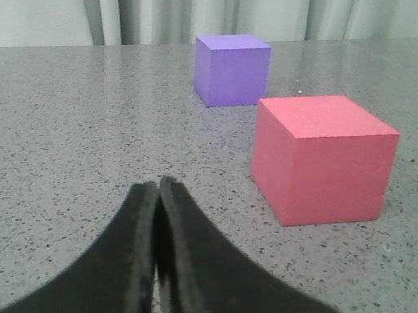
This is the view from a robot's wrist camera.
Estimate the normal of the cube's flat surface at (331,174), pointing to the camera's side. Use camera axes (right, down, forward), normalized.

x=0.20, y=0.49, z=-0.85

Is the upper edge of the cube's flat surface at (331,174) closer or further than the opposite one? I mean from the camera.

closer

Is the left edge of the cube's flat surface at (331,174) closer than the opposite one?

yes

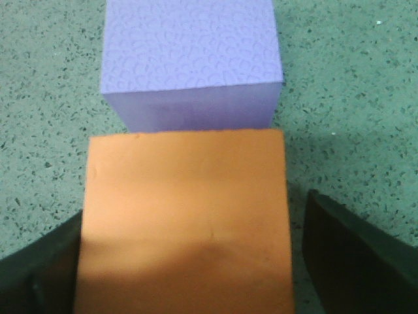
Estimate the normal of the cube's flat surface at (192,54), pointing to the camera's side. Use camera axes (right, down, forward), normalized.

x=-0.08, y=-0.29, z=-0.95

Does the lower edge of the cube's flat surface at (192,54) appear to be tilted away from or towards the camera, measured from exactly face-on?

towards the camera

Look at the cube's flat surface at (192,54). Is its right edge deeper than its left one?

no

